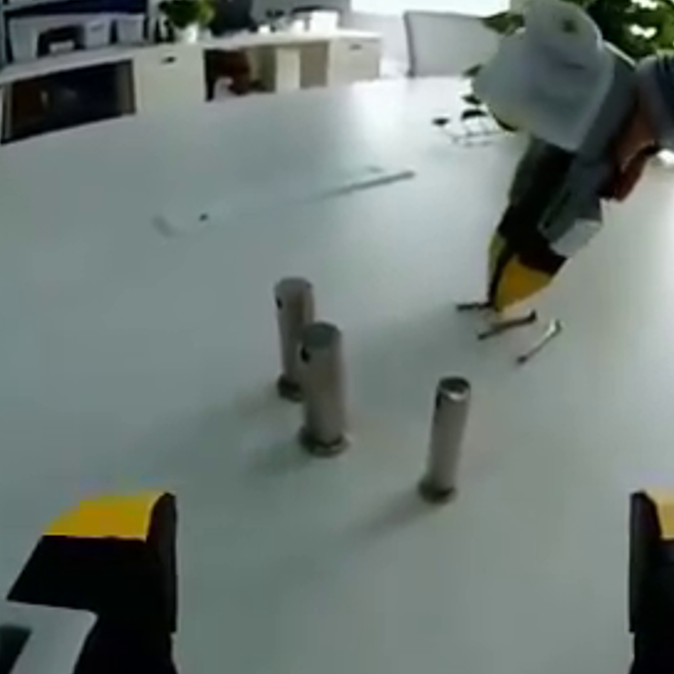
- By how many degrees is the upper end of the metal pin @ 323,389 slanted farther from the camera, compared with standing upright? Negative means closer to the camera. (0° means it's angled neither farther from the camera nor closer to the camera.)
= 1
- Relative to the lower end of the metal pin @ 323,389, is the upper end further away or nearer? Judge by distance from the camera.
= Nearer
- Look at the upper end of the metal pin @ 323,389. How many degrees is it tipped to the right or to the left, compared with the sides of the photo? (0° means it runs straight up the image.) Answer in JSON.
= {"direction": "left", "degrees": 3}
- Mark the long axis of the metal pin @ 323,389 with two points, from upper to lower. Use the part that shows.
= 320,323 and 327,454
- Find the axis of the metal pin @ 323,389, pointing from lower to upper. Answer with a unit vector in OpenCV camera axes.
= [-0.02, -0.81, -0.58]
